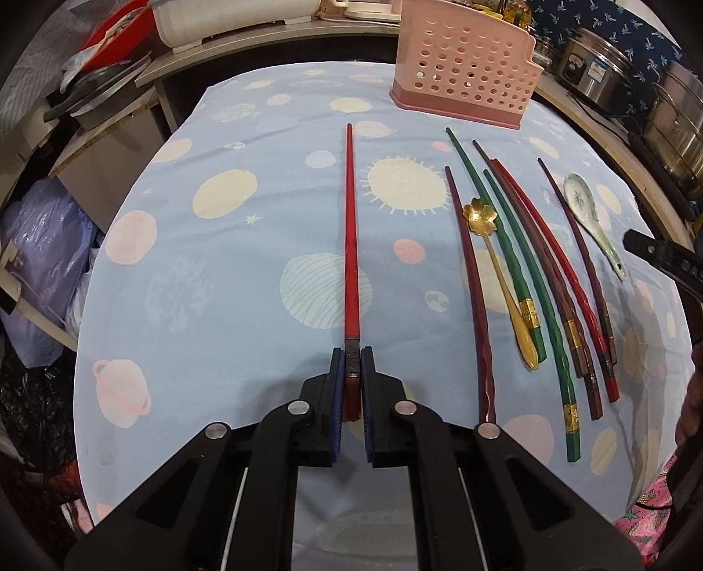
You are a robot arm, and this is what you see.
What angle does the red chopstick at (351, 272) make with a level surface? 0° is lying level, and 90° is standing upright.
1°

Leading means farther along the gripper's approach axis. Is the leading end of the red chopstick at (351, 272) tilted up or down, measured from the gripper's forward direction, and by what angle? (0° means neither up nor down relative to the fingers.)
45° up

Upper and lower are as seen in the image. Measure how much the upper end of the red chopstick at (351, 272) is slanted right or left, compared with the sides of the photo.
1° left

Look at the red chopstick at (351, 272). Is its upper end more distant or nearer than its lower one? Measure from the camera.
More distant

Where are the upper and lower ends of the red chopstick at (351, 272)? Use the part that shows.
(349, 124) and (353, 421)

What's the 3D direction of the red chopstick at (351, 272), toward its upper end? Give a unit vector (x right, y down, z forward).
[-0.01, -0.87, 0.49]

